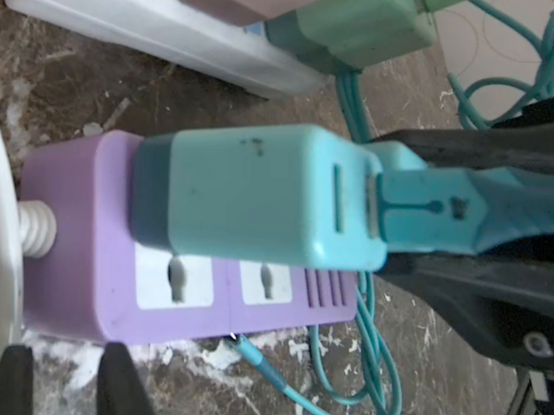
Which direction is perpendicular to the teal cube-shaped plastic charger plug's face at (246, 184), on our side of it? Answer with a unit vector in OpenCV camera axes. x=-0.24, y=-0.03, z=-0.97
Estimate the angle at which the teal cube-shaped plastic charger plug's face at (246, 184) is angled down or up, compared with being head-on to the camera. up by 4°
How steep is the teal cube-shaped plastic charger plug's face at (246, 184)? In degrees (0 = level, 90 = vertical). 78°
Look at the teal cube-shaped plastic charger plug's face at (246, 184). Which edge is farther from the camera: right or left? the left edge
